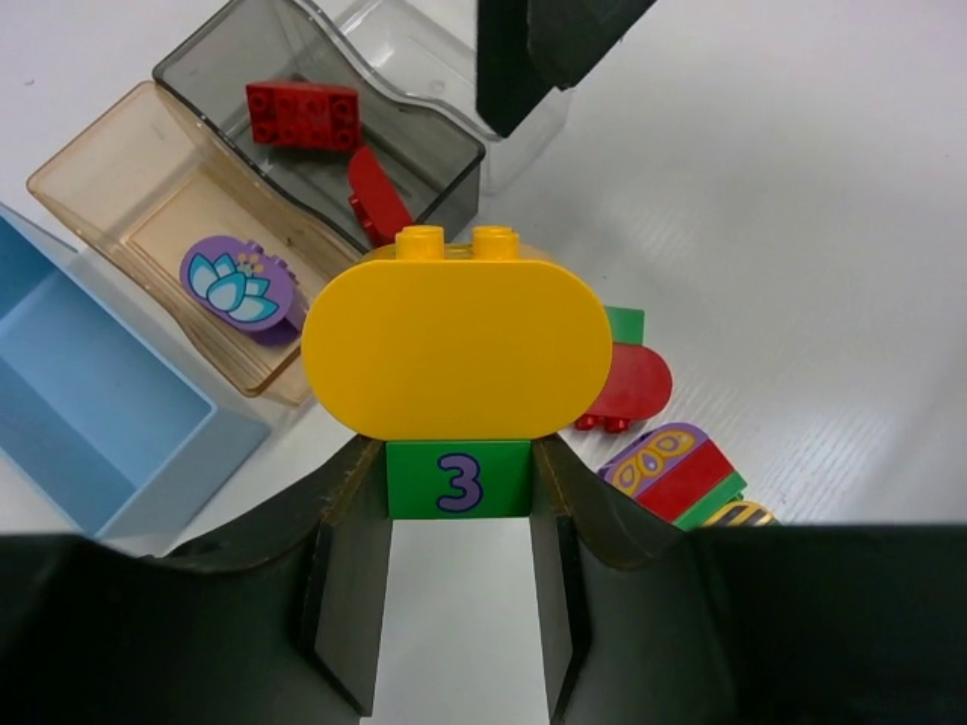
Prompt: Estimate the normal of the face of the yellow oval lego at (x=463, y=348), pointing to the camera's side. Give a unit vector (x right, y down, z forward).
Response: x=0.02, y=0.29, z=-0.96

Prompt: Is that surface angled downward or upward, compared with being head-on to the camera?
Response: Down.

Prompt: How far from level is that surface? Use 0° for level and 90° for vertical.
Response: 30 deg.

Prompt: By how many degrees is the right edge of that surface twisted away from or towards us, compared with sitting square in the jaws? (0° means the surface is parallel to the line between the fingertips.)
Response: 1 deg away.

